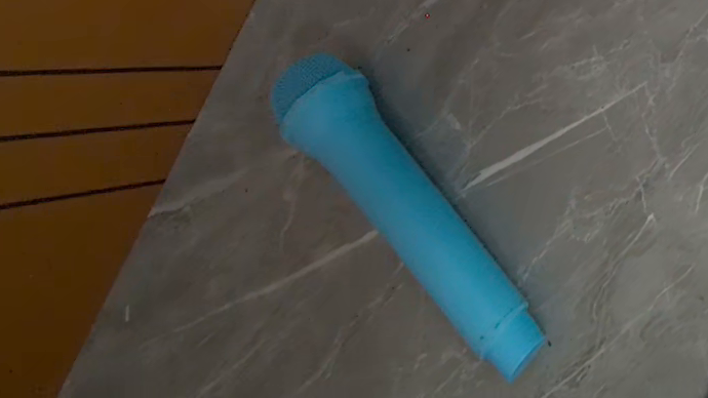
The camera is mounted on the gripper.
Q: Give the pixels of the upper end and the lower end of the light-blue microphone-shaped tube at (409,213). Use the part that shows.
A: (292,65) and (527,364)
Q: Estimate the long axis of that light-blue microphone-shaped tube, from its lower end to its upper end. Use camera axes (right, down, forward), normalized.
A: (-0.57, -0.71, 0.41)
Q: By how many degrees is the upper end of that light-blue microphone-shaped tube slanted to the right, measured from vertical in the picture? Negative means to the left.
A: -38
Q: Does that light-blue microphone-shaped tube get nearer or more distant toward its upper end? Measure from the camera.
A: more distant
